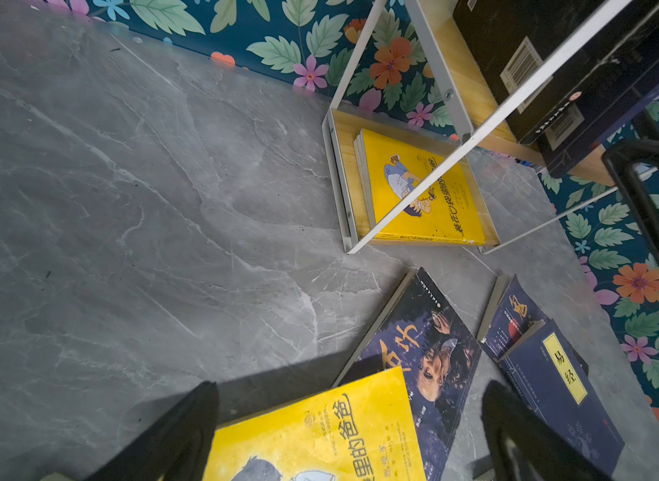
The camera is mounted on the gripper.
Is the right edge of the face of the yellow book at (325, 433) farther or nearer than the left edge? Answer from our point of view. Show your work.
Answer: Normal (right, down, forward): (0.40, -0.28, -0.87)
Result: farther
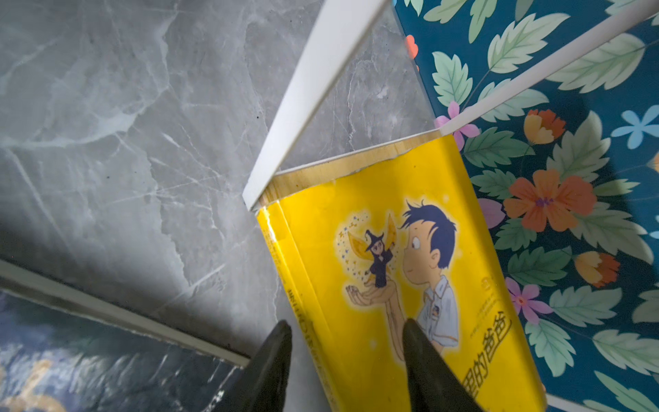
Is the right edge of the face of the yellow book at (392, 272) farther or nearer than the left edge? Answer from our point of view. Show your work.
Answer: Normal (right, down, forward): (0.40, -0.14, -0.90)
Result: farther
